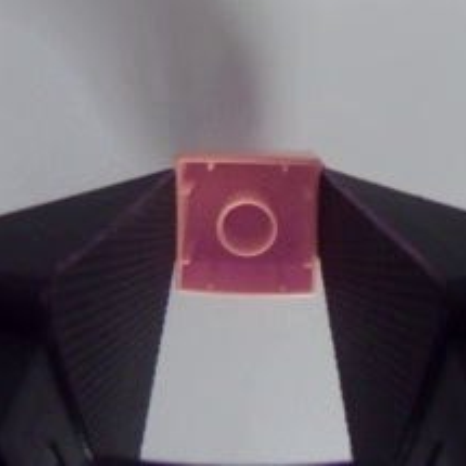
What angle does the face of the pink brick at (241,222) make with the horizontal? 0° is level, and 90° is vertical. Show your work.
Normal (right, down, forward): [-0.06, 0.36, -0.93]
Up: [-0.06, 0.29, -0.96]
Result: 4 degrees
